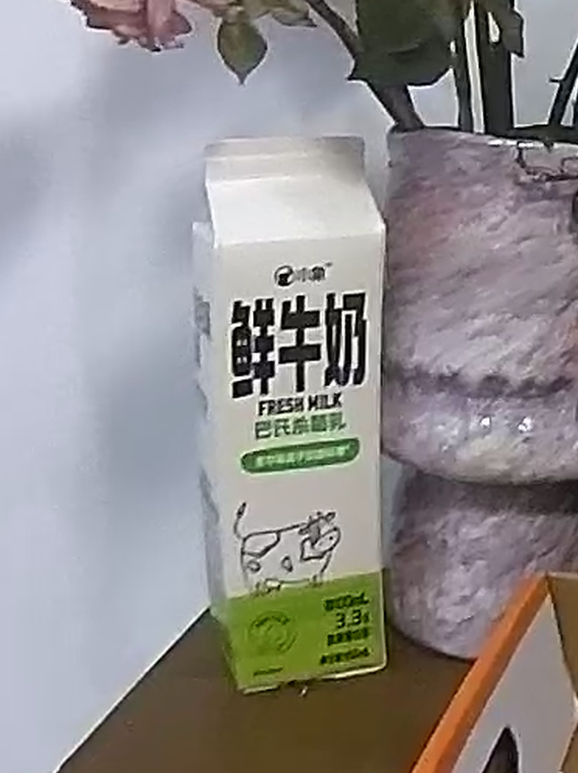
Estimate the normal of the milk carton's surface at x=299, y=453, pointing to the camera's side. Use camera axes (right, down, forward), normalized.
(0.21, 0.24, -0.95)
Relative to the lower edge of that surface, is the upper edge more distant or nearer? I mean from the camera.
Nearer.
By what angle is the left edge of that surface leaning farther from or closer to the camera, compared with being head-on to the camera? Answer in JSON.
{"direction": "closer", "degrees": 13}
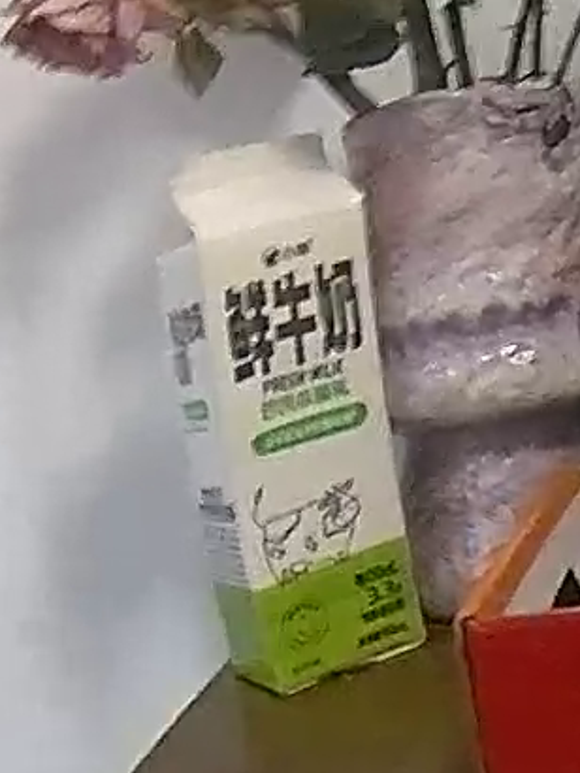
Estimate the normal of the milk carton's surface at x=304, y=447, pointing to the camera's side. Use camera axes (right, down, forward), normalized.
(0.31, -0.01, -0.95)
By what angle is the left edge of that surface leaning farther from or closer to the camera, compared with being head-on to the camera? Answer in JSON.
{"direction": "closer", "degrees": 19}
